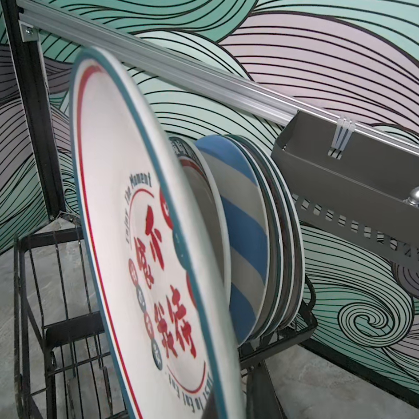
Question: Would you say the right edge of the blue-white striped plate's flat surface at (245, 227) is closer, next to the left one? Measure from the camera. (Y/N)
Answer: Y

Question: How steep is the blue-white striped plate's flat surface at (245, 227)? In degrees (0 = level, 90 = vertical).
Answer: 75 degrees.

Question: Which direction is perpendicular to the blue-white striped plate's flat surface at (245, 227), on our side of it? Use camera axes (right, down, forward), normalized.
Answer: x=-0.79, y=-0.02, z=-0.61

